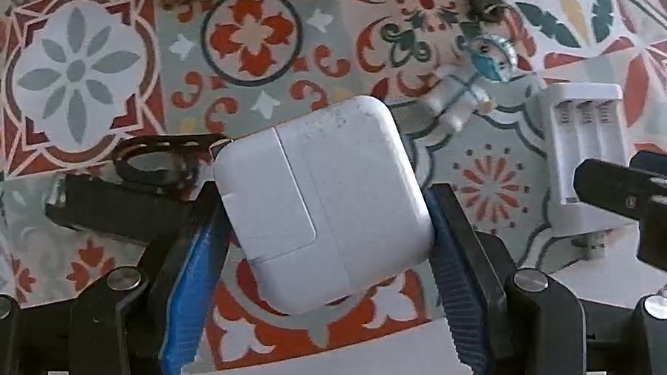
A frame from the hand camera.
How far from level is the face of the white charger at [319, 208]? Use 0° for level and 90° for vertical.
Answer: 14 degrees
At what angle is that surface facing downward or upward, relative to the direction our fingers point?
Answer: up by 23 degrees
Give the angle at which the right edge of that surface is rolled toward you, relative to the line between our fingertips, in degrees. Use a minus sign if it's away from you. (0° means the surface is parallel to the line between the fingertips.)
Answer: -3
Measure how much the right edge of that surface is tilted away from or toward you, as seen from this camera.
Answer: away by 3 degrees
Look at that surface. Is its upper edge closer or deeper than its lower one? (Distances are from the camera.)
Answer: closer
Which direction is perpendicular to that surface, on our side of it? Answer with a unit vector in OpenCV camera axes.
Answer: x=0.09, y=0.10, z=-0.99
